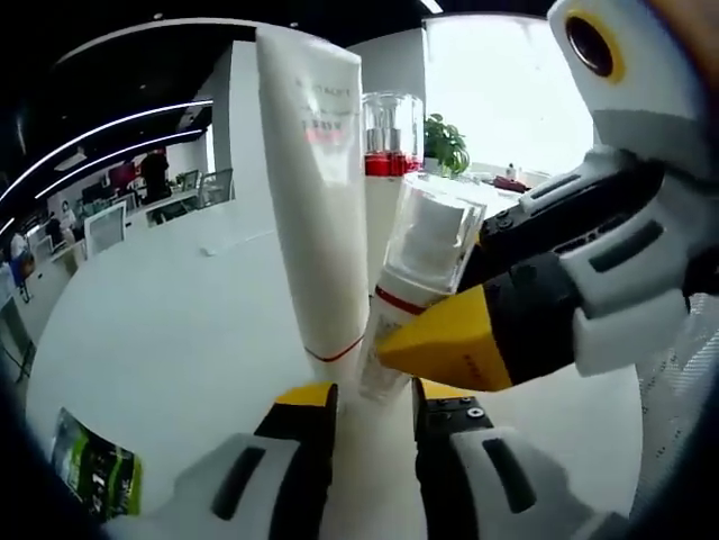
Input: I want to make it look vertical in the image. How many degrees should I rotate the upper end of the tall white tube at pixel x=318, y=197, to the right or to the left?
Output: Turn it right by 5 degrees
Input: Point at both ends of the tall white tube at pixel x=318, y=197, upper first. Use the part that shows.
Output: x=311, y=20 and x=342, y=380
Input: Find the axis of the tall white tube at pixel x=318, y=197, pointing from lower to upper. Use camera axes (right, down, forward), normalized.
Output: [-0.06, -0.92, -0.38]
